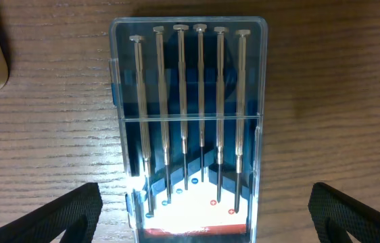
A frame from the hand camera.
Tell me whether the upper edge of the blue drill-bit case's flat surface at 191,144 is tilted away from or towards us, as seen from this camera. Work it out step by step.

Normal (right, down, forward): (0.00, 0.30, -0.95)
Result: towards

